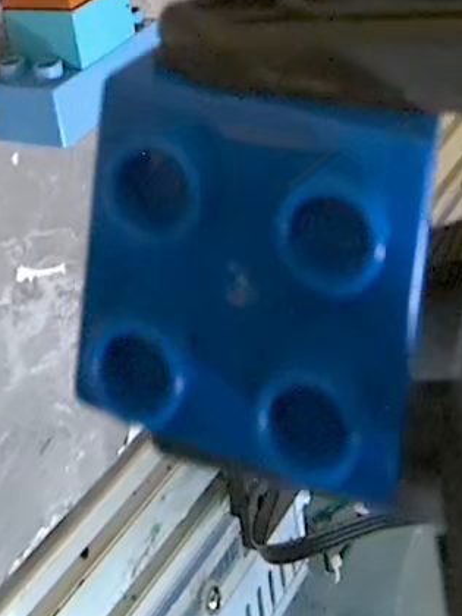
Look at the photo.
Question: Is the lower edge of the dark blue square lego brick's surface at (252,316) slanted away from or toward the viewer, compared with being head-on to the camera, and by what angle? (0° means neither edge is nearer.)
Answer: away from the viewer by 24°

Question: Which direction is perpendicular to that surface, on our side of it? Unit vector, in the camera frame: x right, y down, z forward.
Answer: [-0.05, 0.40, -0.92]

